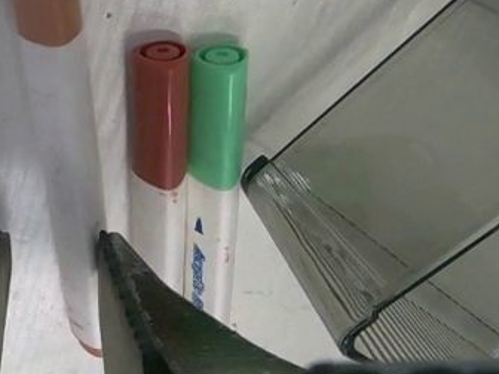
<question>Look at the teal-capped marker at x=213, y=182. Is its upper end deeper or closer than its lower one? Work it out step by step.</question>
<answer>Ends: upper x=218, y=45; lower x=206, y=319
Axis, lower to upper (right, down, forward): [0.07, -0.79, -0.62]
Result: Closer.</answer>
